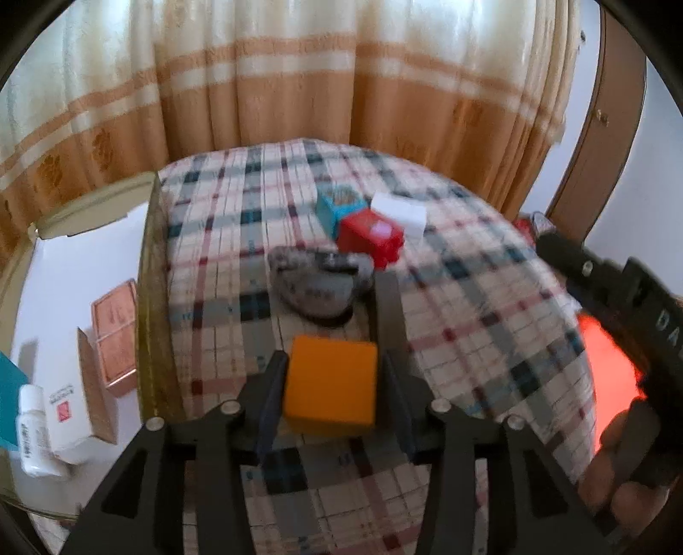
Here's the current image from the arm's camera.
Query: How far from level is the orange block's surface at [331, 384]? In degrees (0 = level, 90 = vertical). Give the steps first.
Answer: Normal (right, down, forward): x=0.09, y=-0.60, z=-0.80
Up: x=0.06, y=-0.66, z=-0.75
Result: 4°.
